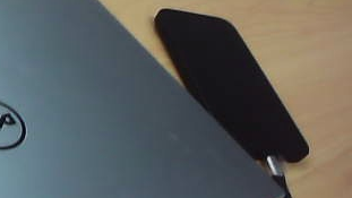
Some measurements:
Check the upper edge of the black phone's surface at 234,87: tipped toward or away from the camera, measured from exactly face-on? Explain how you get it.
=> Normal (right, down, forward): [0.49, -0.70, -0.52]
Result: Away.
